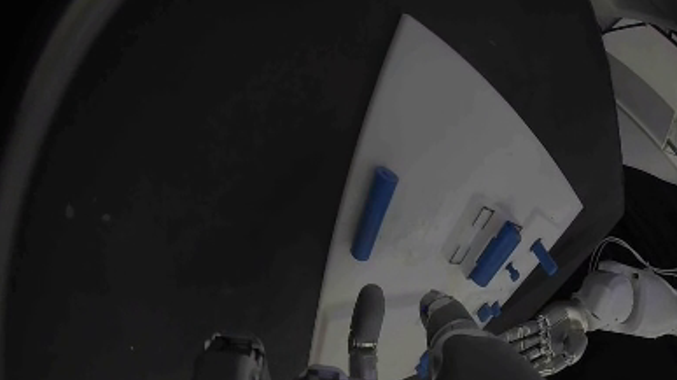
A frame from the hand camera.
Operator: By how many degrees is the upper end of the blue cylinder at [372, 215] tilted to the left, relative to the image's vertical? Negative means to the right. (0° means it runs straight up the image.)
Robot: -20
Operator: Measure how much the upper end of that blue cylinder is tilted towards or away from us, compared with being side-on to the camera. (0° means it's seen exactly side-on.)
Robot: towards us by 25 degrees
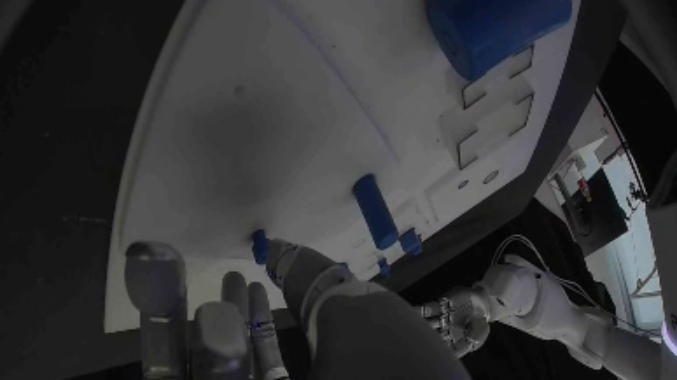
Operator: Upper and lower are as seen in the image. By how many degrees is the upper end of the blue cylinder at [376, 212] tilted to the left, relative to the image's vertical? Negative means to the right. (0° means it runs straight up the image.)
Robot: 24
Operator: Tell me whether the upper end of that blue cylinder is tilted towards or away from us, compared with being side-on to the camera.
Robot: away from us
